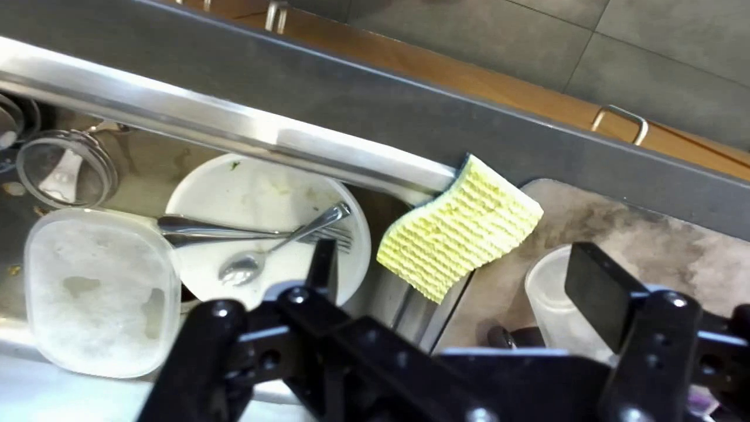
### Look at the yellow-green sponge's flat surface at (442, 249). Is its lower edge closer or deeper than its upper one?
Deeper.

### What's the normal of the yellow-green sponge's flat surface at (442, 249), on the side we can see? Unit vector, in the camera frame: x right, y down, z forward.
[-0.19, 0.52, -0.84]

